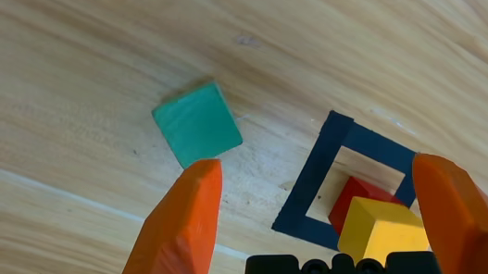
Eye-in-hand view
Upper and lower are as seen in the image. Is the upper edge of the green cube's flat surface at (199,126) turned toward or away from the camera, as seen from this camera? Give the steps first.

Normal (right, down, forward): (0.06, 0.20, -0.98)
Result: Toward the camera

